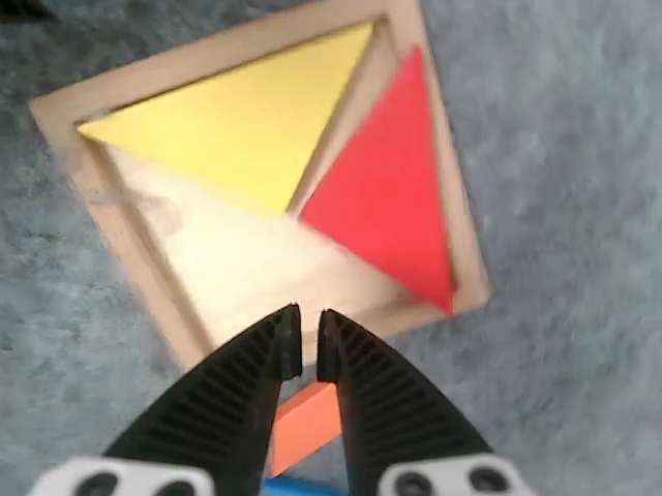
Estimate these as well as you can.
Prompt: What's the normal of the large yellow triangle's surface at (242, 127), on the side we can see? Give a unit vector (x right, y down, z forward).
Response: [0.11, 0.34, -0.94]

